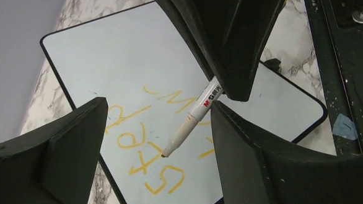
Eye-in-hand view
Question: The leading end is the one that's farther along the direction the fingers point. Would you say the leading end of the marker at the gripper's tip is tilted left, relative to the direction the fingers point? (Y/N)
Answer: N

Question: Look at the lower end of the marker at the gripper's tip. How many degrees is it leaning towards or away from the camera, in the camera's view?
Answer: Away by 2°.

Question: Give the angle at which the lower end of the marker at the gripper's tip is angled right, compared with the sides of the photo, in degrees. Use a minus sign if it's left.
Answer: -35

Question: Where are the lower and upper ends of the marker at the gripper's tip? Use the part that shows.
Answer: (164, 158) and (220, 80)

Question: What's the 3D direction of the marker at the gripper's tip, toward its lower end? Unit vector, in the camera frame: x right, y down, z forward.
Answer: x=-0.58, y=0.81, z=0.01

